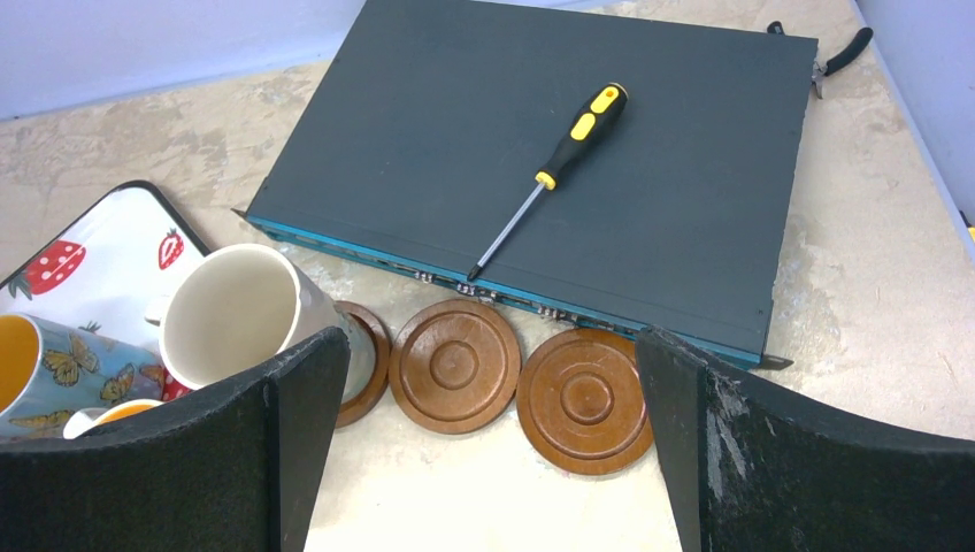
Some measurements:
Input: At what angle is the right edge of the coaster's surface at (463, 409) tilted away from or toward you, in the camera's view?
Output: toward me by 15 degrees
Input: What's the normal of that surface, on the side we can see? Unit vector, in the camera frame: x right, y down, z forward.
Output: x=-0.21, y=-0.38, z=-0.90
